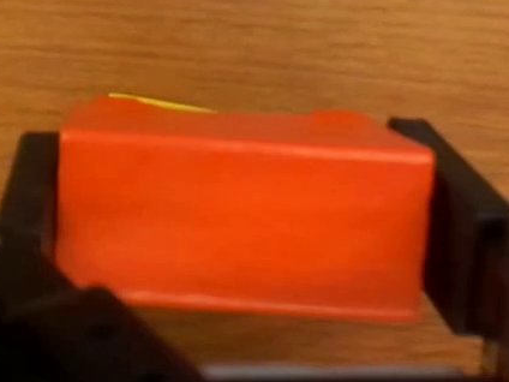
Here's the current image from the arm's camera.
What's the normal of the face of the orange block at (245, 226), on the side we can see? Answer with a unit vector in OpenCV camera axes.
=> x=0.10, y=0.28, z=-0.95
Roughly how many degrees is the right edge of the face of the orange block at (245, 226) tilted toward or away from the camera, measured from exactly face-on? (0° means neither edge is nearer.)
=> 5° away
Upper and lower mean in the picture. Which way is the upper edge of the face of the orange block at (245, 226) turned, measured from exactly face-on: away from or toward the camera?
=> toward
